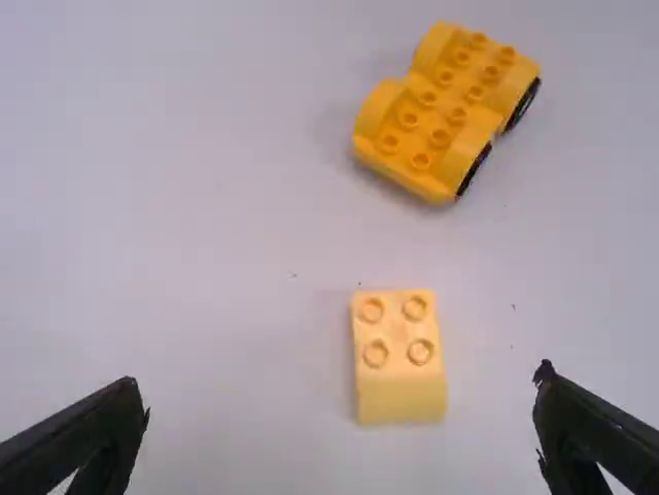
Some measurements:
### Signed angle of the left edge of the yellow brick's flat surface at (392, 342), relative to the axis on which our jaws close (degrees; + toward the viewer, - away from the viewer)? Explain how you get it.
Normal (right, down, forward): x=-0.02, y=-0.39, z=-0.92
Line between the fingertips: x=1.00, y=-0.01, z=-0.03
Result: 0

